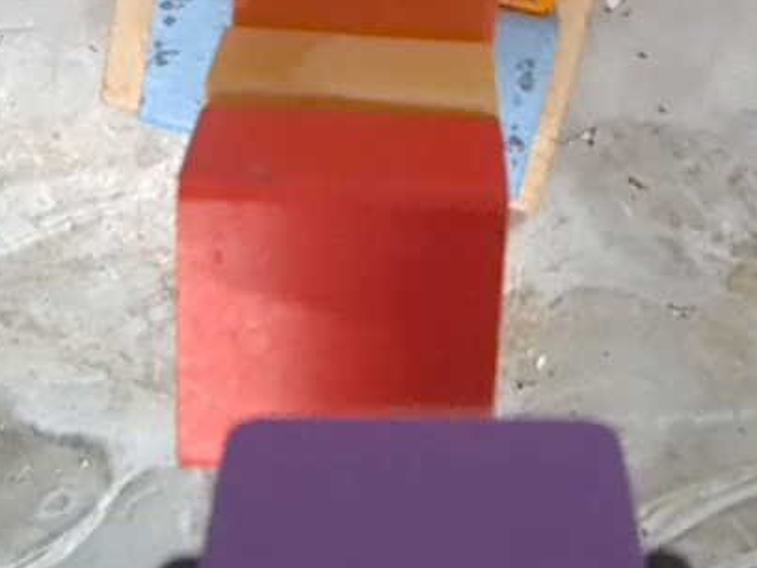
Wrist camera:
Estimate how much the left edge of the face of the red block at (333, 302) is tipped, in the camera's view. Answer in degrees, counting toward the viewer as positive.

-2

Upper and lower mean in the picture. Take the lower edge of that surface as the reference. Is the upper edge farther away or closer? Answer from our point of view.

closer

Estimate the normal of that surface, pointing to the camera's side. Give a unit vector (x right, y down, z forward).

x=0.00, y=0.51, z=-0.86

